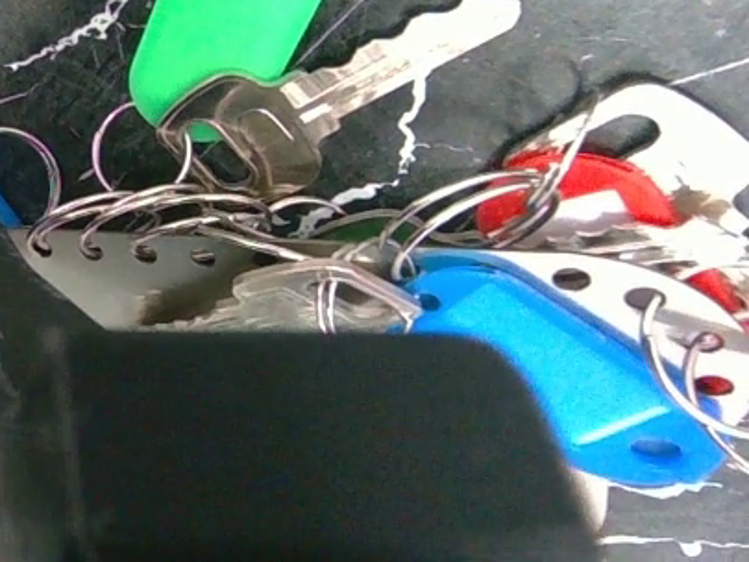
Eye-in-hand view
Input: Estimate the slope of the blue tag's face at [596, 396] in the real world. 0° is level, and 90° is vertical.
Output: 8 deg
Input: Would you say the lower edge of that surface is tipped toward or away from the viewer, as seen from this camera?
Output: Away
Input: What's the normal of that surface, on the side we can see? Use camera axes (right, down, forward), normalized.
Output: x=0.06, y=0.62, z=-0.78
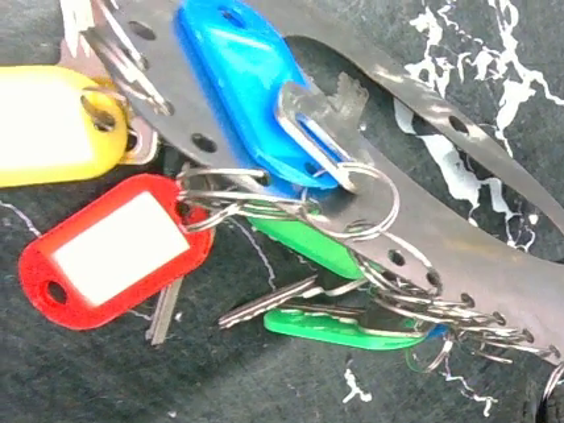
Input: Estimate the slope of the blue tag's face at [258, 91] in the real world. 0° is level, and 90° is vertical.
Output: 36 deg
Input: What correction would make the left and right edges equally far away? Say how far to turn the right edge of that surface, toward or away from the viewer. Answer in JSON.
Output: {"turn": "toward", "degrees": 17}
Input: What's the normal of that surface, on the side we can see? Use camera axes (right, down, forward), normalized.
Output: x=0.25, y=-0.41, z=-0.88
